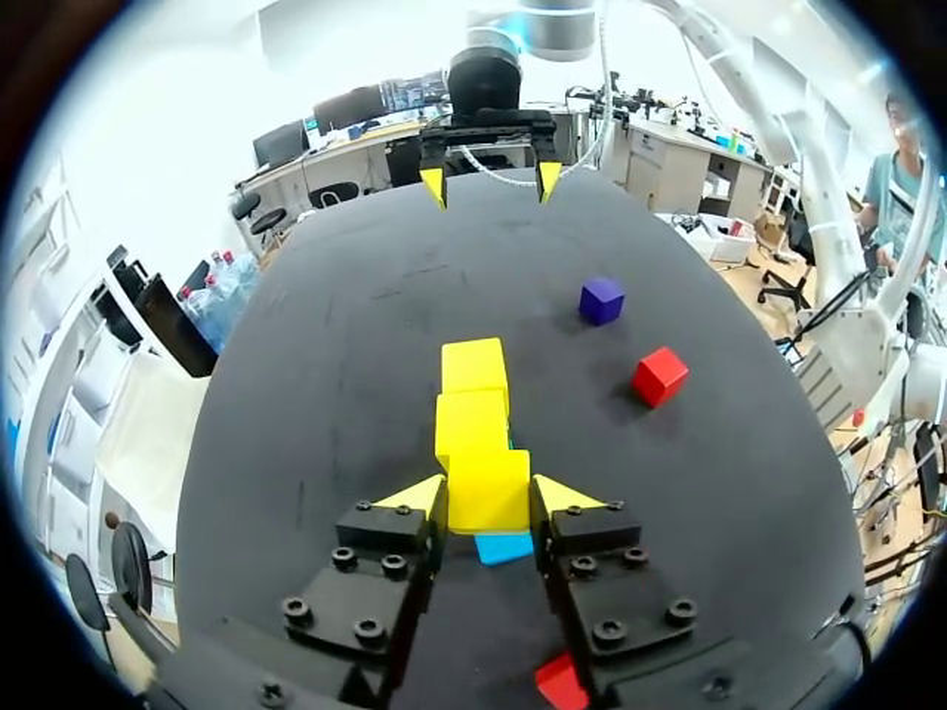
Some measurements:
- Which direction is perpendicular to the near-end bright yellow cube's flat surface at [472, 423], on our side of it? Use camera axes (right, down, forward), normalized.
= x=-0.13, y=-0.63, z=-0.76
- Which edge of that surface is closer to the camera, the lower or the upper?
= The lower edge
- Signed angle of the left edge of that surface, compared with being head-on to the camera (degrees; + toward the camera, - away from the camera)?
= -9
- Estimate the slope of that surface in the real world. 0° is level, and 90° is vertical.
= 1°
